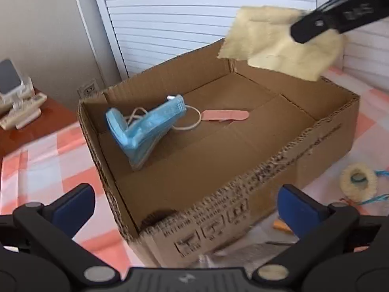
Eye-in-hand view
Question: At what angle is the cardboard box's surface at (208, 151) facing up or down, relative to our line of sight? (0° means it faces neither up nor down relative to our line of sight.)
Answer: 48° up

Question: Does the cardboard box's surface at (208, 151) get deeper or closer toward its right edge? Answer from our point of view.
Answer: Closer

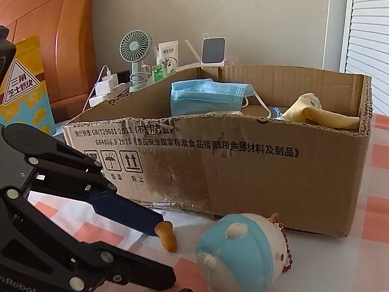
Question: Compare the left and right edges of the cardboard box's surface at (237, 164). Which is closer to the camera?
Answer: Right

